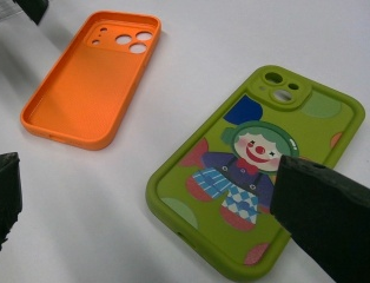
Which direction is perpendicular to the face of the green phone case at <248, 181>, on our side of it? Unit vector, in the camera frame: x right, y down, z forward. [0.12, -0.57, -0.81]
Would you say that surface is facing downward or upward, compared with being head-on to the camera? Up
